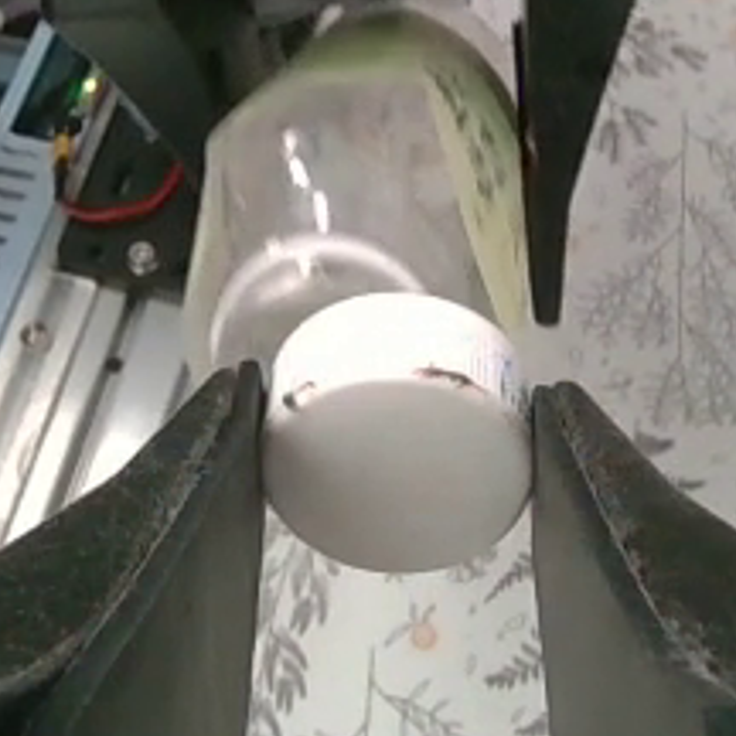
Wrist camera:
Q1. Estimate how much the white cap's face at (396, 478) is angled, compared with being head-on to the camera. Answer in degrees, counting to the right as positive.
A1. 0

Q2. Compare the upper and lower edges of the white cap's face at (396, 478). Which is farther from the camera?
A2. lower

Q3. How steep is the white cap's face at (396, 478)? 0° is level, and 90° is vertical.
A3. 65 degrees

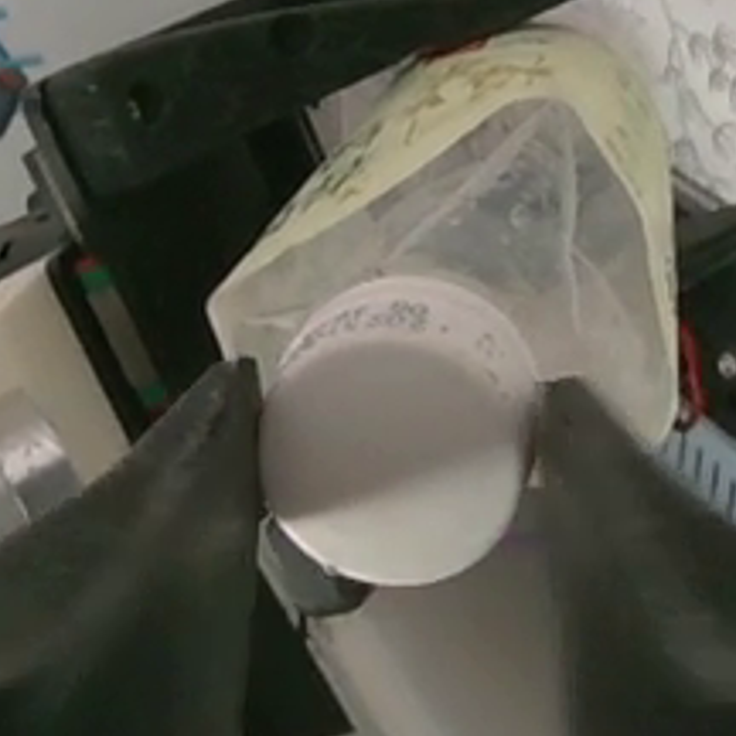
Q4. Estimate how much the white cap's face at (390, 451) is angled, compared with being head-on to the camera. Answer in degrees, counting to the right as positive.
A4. -6

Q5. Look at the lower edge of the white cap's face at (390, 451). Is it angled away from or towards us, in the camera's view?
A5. away

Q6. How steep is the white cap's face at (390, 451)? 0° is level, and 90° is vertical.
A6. 59 degrees

